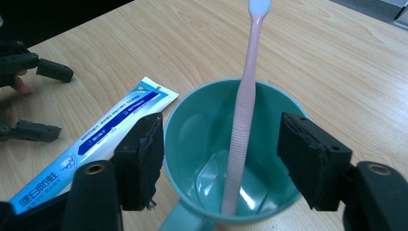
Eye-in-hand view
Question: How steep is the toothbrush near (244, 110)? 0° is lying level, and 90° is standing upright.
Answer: 46°

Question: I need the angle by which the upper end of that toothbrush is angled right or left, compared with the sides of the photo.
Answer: right by 8°

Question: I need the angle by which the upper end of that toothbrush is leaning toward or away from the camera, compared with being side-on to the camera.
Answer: toward the camera by 14°

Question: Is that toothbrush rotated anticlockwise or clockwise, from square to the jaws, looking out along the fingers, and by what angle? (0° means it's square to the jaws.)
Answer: clockwise by 5°

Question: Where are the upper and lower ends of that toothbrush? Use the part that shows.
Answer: (259, 0) and (229, 215)

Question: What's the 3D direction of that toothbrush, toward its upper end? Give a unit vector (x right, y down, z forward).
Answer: [0.09, -0.97, -0.24]

